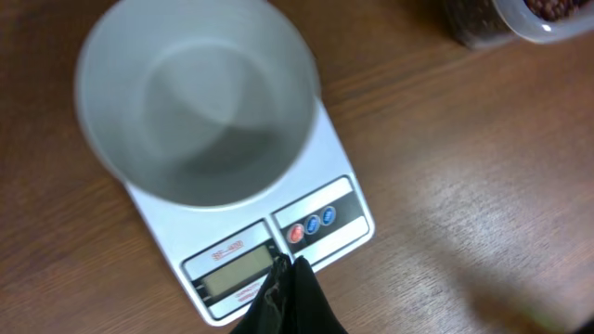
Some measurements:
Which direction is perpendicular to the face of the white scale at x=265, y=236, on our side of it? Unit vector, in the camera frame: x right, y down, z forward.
[0.25, 0.10, -0.96]
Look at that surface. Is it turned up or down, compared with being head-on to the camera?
Down
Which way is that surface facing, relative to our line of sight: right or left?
Right
